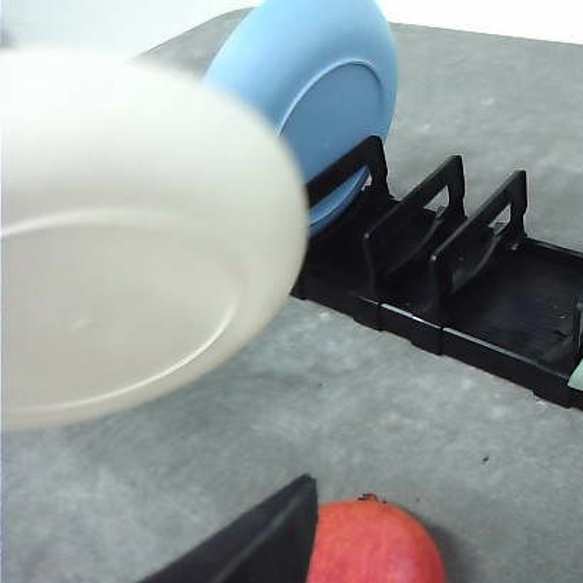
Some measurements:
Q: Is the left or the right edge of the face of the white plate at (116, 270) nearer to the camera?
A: Left
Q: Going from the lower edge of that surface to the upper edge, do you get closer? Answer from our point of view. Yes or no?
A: Yes
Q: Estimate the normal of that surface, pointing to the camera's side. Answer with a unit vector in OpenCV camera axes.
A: (0.40, 0.48, -0.78)
